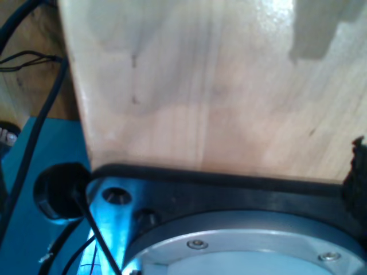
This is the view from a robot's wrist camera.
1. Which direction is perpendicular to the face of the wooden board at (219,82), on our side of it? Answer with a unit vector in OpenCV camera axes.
[-0.06, 0.70, -0.72]
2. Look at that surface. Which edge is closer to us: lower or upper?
upper
